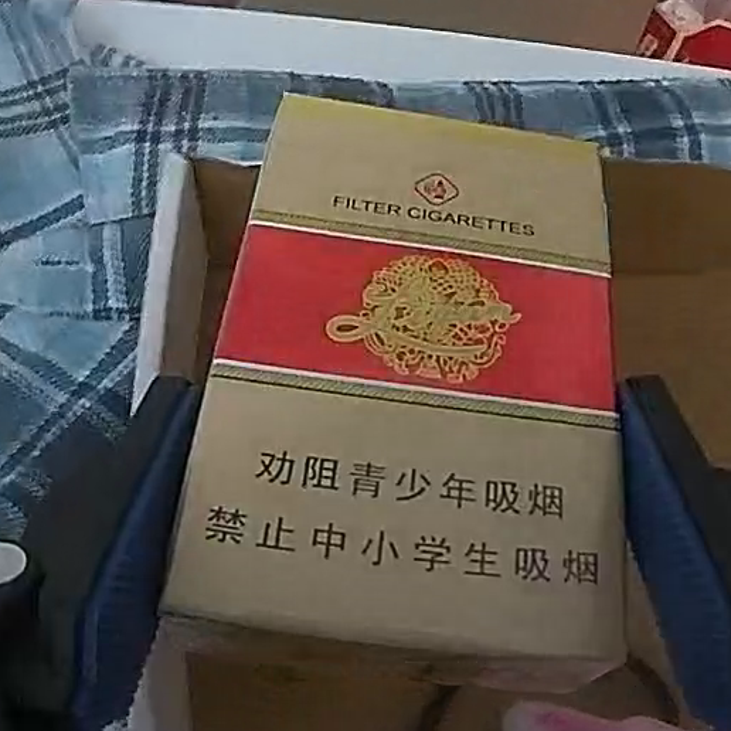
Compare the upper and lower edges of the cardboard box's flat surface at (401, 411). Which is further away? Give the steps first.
Normal (right, down, forward): [0.05, -0.49, -0.87]
Result: The upper edge
